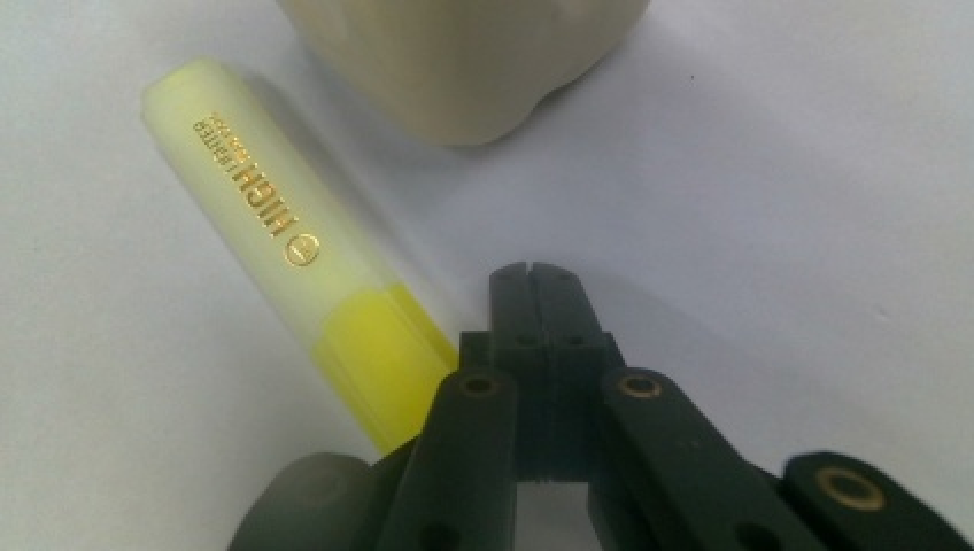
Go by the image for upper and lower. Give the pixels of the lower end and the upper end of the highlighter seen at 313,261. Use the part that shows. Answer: 431,422 and 175,71
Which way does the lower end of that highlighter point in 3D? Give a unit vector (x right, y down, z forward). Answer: x=0.62, y=0.76, z=-0.18
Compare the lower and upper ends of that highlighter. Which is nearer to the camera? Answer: lower
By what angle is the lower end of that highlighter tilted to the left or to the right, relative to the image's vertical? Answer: right by 36 deg
